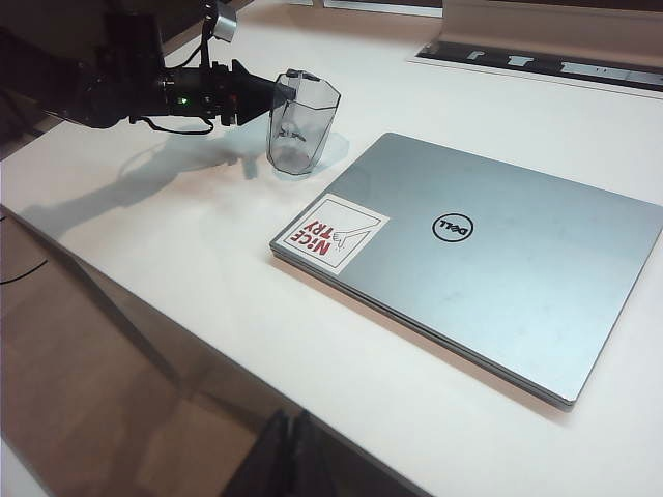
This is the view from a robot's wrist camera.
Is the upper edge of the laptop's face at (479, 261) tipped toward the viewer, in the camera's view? No.
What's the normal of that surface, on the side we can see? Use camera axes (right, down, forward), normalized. (-0.20, -0.66, -0.72)
